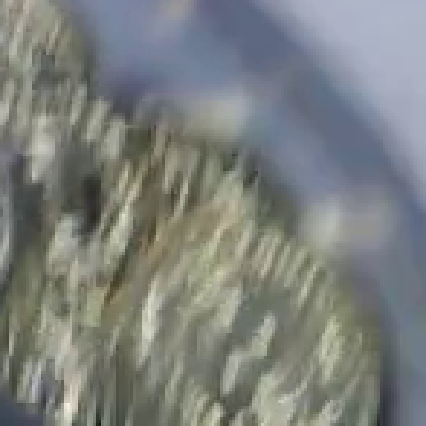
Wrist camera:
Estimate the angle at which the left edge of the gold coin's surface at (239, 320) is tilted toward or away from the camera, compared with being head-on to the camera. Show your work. Normal (right, down, forward): x=-0.02, y=-0.06, z=-1.00
Result: 0°
